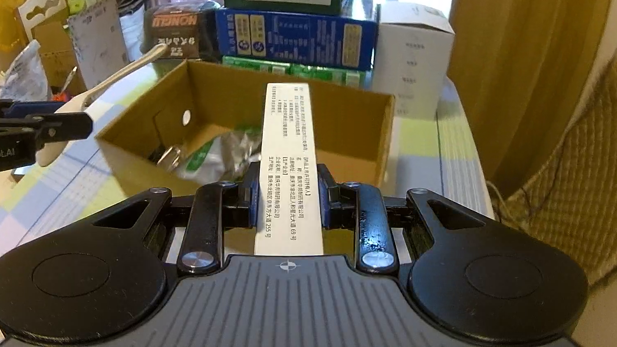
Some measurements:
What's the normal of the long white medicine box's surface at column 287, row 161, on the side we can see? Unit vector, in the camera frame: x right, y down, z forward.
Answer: x=-0.04, y=-0.56, z=-0.83
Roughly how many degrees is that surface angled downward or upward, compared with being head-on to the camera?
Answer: 37 deg up.
